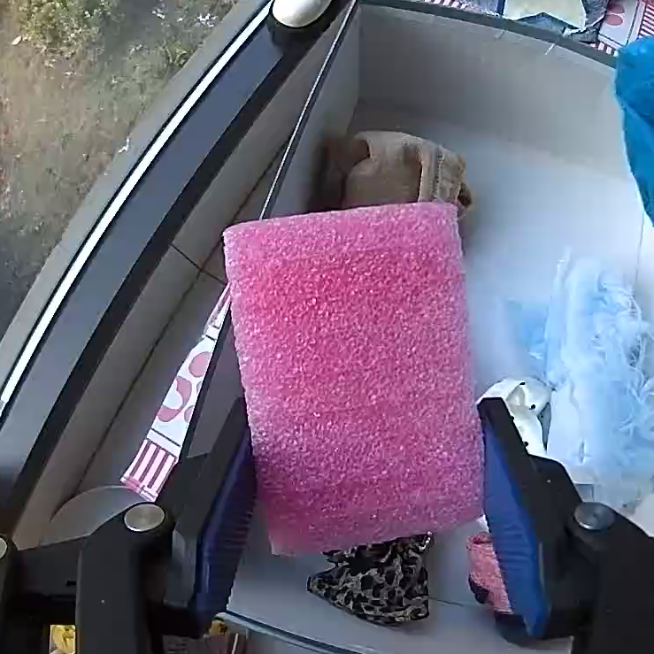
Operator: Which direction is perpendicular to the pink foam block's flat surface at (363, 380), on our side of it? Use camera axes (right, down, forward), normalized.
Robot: x=-0.02, y=0.09, z=-1.00
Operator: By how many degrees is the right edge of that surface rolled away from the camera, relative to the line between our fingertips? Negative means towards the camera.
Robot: 2
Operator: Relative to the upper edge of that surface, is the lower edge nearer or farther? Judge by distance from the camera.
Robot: Farther.
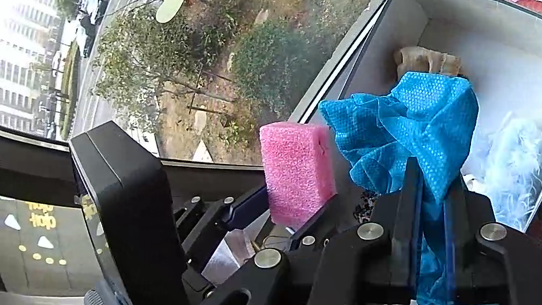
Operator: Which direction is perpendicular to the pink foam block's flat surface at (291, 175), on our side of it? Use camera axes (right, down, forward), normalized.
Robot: x=-0.69, y=0.20, z=-0.69
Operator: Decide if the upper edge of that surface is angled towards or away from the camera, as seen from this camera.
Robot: Towards the camera.
